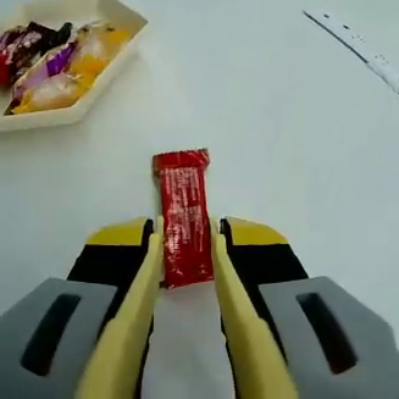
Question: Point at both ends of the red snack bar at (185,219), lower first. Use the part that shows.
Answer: (192,287) and (180,151)

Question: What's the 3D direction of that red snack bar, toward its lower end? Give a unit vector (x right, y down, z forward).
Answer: [0.11, 0.93, -0.35]

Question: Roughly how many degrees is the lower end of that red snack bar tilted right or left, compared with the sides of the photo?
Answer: 5 deg right

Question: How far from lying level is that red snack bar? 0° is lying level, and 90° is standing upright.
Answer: 0 deg

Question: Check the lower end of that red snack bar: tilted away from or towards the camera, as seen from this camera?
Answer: Towards

